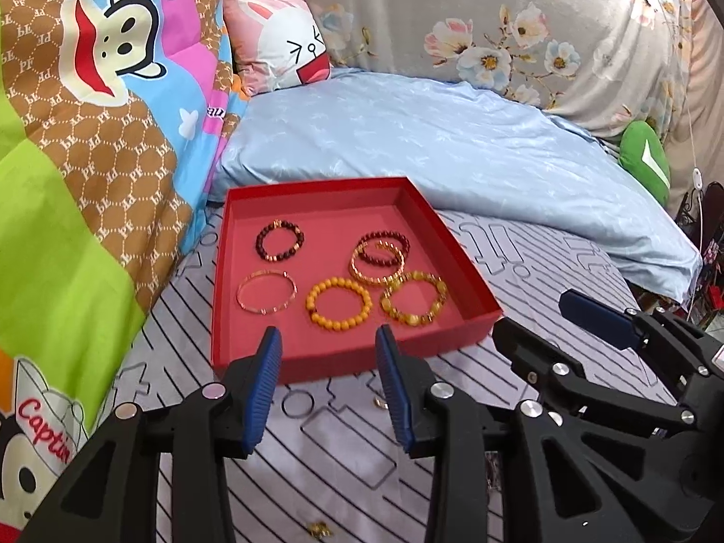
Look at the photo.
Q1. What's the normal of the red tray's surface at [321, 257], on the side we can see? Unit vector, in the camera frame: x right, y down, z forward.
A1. (0.10, -0.69, -0.71)

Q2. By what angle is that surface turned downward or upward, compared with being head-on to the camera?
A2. 47° upward

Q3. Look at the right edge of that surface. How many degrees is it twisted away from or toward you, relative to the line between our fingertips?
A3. 0°

